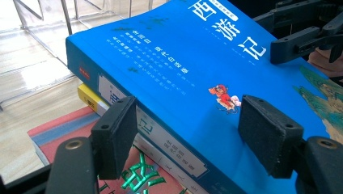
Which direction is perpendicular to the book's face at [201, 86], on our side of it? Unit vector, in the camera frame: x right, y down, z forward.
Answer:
[0.28, -0.58, -0.77]
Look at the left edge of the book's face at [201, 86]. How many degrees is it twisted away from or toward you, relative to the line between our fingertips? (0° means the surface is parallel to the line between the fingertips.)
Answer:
16 deg toward.
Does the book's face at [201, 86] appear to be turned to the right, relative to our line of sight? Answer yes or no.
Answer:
Yes.
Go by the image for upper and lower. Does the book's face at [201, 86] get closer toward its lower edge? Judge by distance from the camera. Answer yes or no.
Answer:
Yes.
